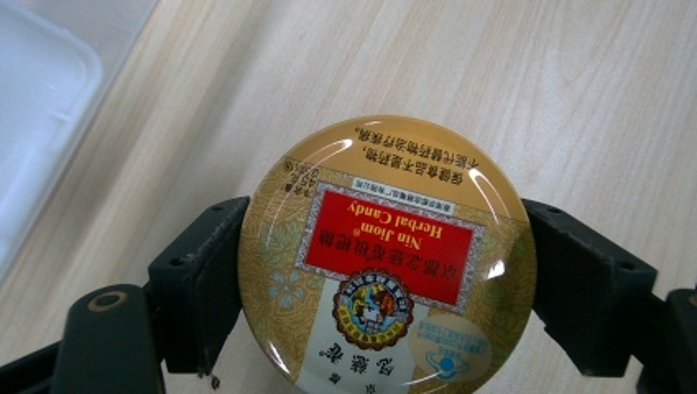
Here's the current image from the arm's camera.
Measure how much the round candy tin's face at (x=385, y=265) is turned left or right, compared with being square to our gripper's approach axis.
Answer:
left by 1 deg
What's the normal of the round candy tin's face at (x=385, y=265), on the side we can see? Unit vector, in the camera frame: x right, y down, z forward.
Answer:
[-0.01, -0.05, -1.00]
